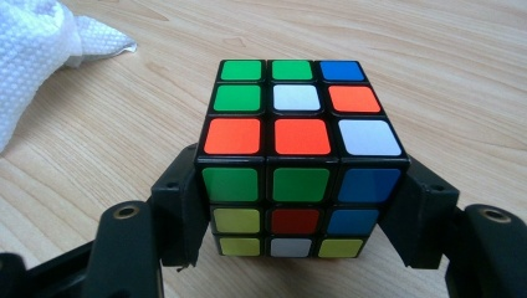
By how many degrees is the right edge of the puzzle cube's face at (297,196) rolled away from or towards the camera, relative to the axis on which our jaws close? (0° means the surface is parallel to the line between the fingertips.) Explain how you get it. Normal (right, down, forward): x=0.00, y=0.66, z=-0.75
Line between the fingertips: x=1.00, y=0.01, z=0.01
Result: 0°
